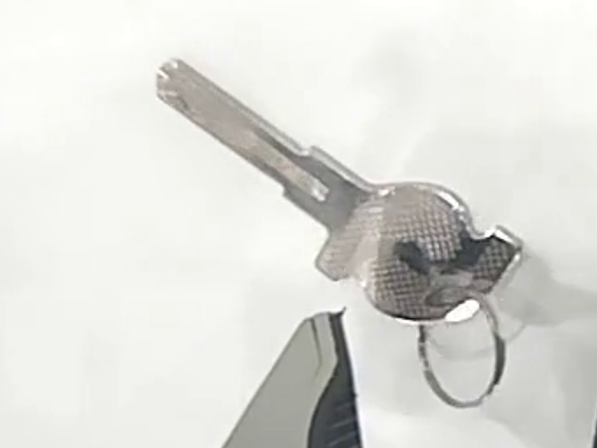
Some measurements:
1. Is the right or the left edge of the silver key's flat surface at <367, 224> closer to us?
Right
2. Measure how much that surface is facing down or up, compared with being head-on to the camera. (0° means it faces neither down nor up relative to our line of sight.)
Down by 21 deg
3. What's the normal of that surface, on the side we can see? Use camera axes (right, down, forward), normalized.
(-0.43, 0.33, -0.84)
